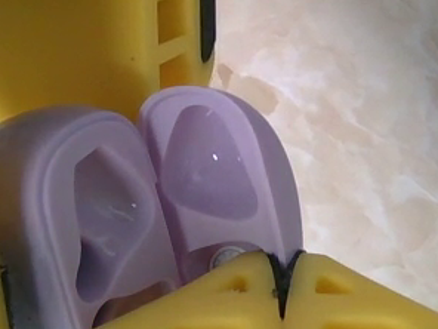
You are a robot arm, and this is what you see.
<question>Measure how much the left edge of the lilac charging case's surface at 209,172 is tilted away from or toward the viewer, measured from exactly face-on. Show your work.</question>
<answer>Normal (right, down, forward): x=-0.48, y=0.19, z=-0.86
Result: 30° away</answer>
